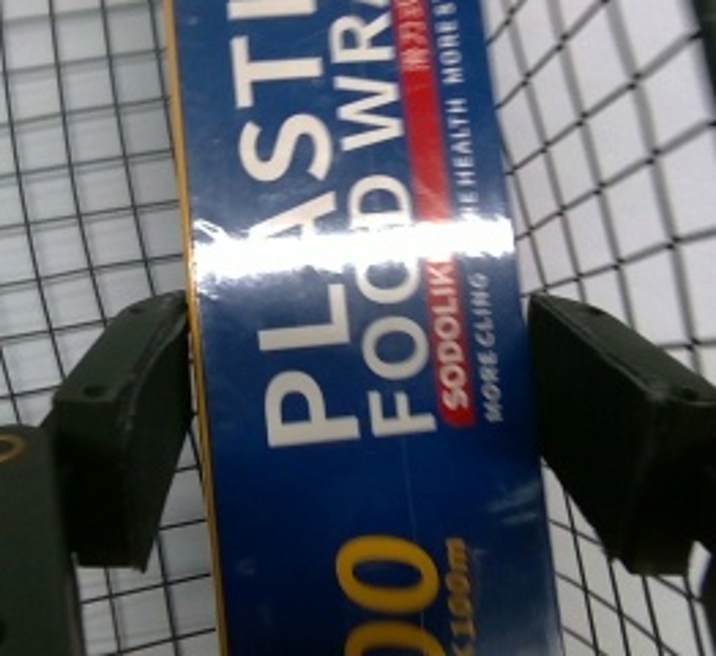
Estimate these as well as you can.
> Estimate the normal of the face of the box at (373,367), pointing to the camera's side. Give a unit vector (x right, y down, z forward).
(0.12, -0.12, -0.99)
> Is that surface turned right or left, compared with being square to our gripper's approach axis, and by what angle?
1 degree right
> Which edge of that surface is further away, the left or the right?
the right edge
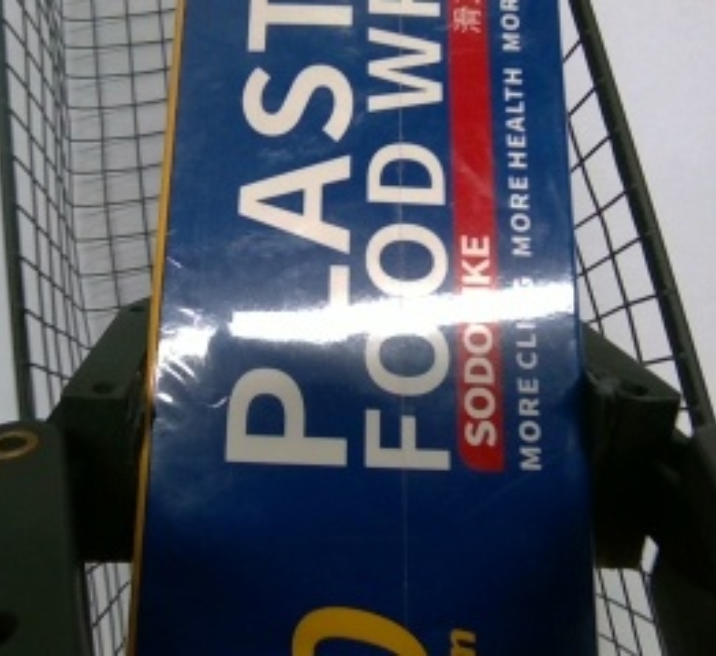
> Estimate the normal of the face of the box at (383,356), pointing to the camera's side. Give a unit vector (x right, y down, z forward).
(0.08, -0.20, -0.98)
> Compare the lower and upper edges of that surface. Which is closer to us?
the lower edge
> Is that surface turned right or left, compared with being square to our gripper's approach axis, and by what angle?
3 degrees left
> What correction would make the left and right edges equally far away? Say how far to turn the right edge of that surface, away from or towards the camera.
turn it 7 degrees towards the camera
